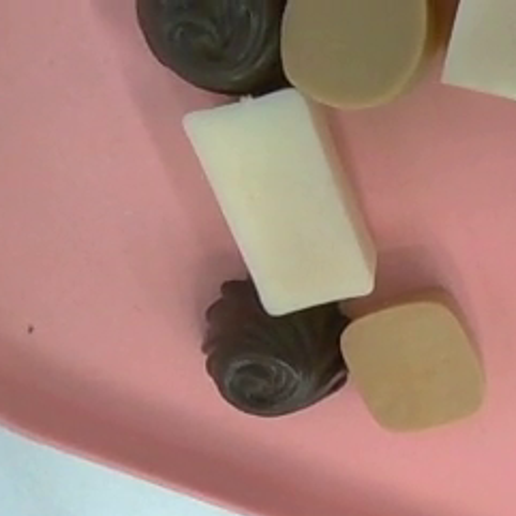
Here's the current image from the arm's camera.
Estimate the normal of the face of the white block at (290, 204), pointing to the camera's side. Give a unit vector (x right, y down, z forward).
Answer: [-0.24, 0.34, -0.91]
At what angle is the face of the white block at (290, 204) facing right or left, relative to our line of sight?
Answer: Left by 13 deg.
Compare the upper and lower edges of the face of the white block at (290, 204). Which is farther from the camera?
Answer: The lower edge.
